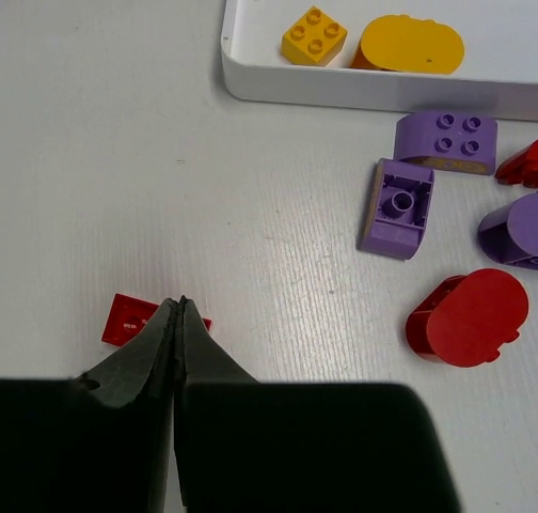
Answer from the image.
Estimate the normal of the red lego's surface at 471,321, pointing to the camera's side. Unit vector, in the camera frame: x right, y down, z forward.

x=0.05, y=-0.18, z=-0.98

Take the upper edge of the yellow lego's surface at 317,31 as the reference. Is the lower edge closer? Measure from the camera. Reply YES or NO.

YES

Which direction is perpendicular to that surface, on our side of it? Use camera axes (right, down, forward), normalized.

x=0.05, y=-0.19, z=-0.98

